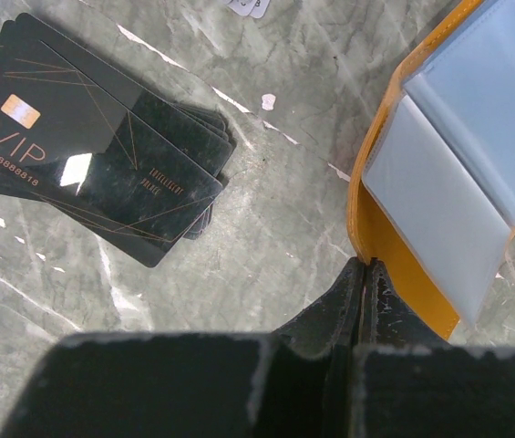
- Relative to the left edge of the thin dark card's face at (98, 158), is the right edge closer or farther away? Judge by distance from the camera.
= Closer.
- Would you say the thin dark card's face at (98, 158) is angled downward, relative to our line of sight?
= Yes.
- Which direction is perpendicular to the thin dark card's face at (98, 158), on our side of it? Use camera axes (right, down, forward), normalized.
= (-0.13, 0.32, -0.94)
